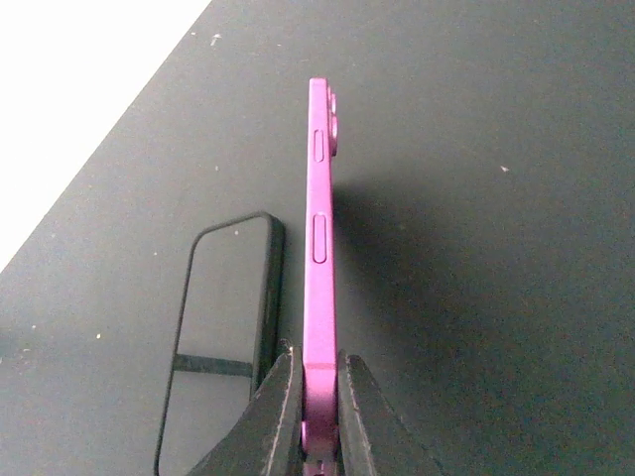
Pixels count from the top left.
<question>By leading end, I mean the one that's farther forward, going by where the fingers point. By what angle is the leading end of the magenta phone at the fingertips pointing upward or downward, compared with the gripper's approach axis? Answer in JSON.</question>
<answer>{"direction": "up", "degrees": 29}</answer>
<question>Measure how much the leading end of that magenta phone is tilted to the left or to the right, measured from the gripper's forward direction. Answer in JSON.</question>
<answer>{"direction": "left", "degrees": 1}</answer>
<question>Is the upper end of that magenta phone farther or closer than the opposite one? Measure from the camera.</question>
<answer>Farther.</answer>
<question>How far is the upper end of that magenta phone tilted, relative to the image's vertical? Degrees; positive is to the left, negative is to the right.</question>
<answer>1</answer>
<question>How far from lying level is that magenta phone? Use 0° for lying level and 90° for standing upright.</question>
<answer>10°.</answer>
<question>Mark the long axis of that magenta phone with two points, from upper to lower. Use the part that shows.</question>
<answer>[318, 78] and [322, 475]</answer>
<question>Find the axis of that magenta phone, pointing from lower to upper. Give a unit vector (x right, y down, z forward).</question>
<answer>x=0.00, y=-0.81, z=0.59</answer>
